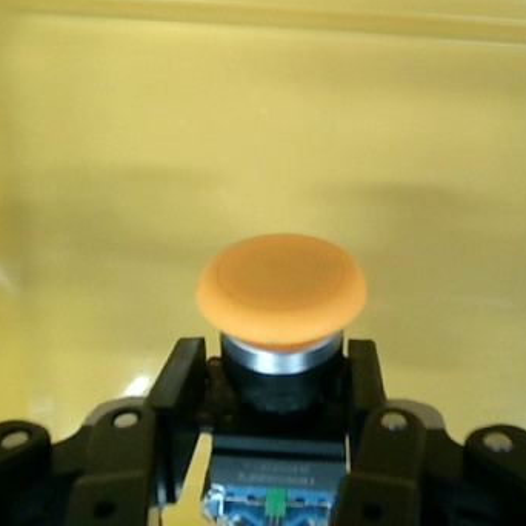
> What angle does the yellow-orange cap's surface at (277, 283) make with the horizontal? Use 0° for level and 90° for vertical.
81 degrees
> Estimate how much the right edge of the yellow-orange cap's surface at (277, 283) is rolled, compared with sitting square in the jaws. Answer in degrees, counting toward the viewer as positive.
1
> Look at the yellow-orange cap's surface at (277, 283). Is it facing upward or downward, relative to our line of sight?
up
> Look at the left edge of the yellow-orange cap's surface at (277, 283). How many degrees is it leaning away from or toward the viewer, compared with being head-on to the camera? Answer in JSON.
{"direction": "away", "degrees": 6}
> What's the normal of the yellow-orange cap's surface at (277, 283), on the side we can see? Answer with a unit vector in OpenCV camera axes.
[-0.08, -0.78, -0.63]
